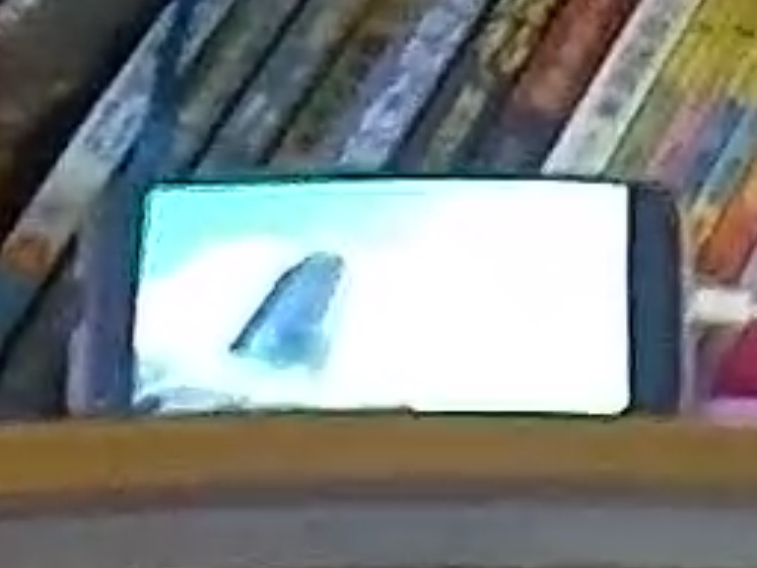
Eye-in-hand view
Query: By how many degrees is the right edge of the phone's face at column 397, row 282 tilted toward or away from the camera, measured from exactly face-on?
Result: 7 deg away.
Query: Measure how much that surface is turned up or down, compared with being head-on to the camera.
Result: 29 deg up.
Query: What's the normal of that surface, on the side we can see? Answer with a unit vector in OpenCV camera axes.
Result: (0.10, -0.48, -0.87)
